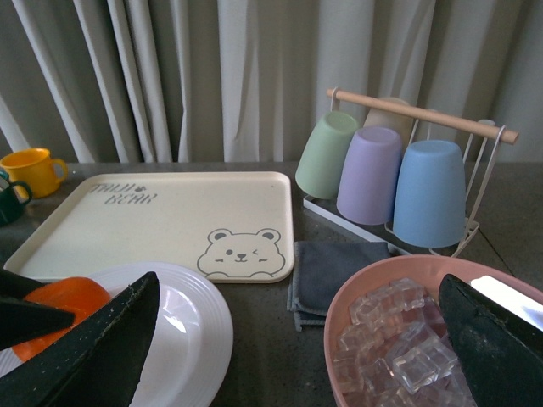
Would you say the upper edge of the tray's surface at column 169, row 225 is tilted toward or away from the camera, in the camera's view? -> Away.
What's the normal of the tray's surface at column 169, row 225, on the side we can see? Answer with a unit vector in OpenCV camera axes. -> x=-0.02, y=-0.84, z=-0.54
